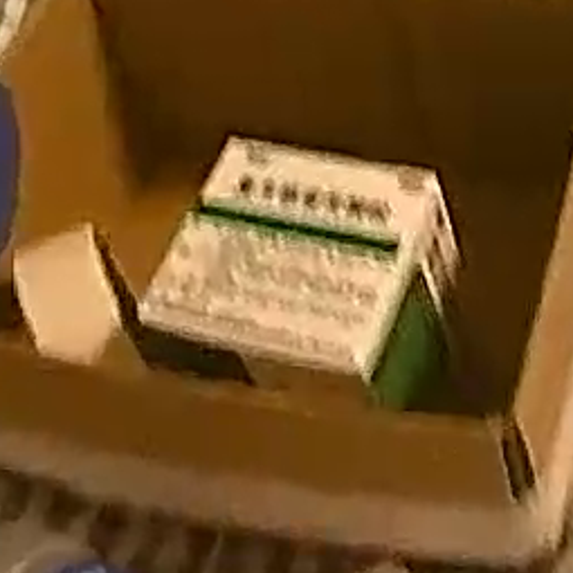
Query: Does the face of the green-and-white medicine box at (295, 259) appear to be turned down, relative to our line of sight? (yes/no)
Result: no
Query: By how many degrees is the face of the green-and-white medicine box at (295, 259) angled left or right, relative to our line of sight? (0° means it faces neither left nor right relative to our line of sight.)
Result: 16 degrees left
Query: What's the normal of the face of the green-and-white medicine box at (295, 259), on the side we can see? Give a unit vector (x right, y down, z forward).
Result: [-0.23, -0.57, -0.79]
